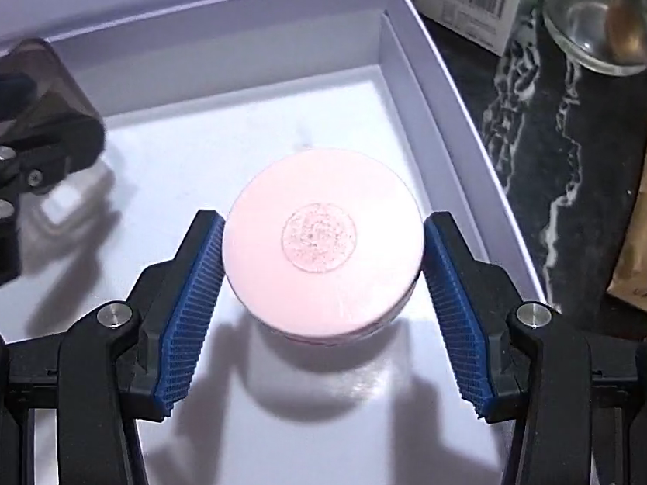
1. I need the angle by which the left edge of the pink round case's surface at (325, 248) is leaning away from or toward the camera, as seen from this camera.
9° away
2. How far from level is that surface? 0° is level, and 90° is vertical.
7°
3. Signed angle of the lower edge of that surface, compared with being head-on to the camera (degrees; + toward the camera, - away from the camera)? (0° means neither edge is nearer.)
18
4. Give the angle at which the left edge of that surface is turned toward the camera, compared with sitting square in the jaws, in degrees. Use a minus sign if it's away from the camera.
-9
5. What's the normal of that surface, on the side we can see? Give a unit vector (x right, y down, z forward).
[-0.15, -0.32, -0.93]
